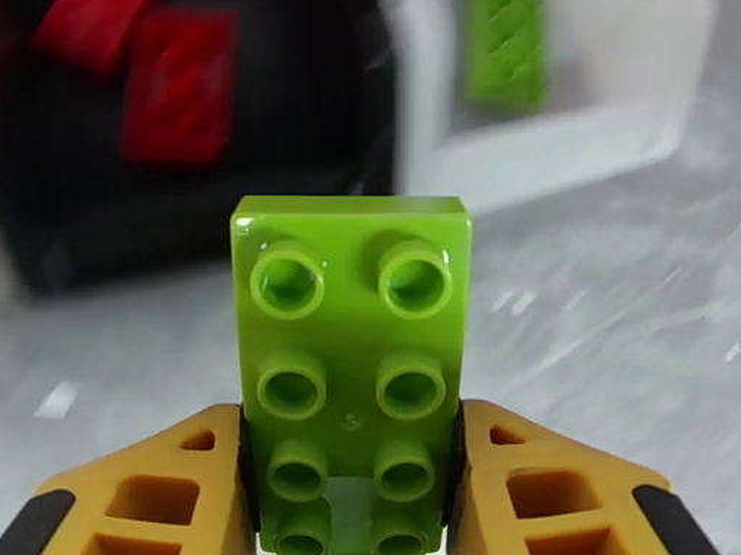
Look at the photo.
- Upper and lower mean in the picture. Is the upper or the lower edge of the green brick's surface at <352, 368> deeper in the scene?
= Lower
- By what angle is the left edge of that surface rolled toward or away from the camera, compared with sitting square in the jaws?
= Toward by 1°
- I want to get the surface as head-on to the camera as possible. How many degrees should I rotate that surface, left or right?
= Turn it left by 2°
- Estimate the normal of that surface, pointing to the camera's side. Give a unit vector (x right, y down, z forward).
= (0.06, 0.30, -0.95)
